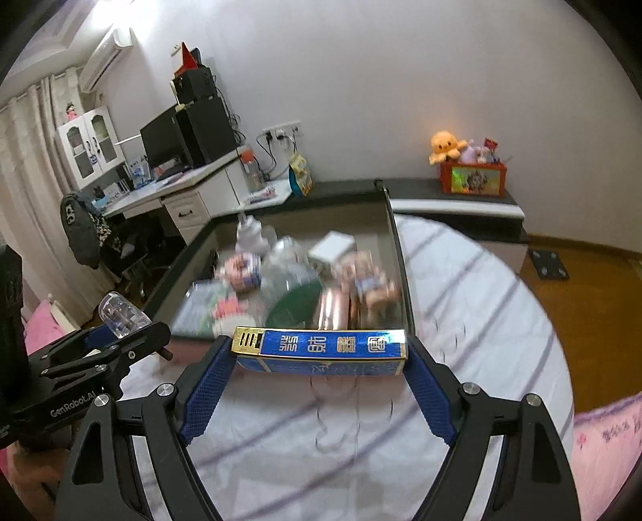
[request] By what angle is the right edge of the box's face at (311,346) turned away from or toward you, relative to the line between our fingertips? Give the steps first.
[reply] Normal (right, down, forward): x=-0.12, y=-0.68, z=-0.72
Line between the fingertips: x=1.00, y=0.00, z=0.02
Result: 8 degrees toward
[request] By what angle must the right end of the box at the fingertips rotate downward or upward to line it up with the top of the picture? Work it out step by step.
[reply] Ends: right (407,353); left (231,347)
Result: turn it 2 degrees up
